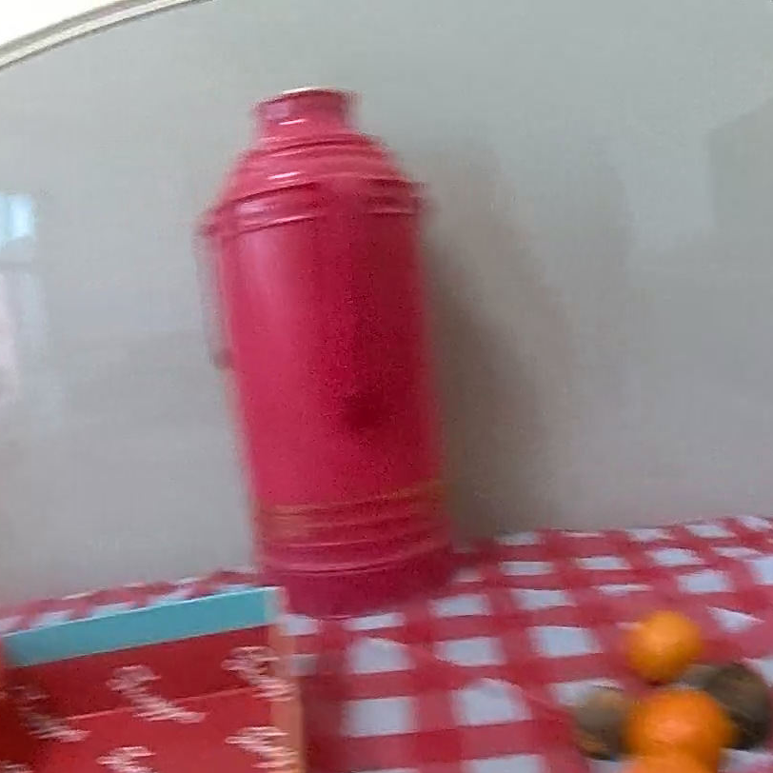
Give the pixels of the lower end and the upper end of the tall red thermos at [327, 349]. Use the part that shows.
[361, 613] and [300, 90]
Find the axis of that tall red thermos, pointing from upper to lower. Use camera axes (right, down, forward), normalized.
x=0.10, y=0.99, z=0.12
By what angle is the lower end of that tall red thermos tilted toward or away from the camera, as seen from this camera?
Away by 4°.
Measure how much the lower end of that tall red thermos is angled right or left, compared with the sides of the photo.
Right by 7°.
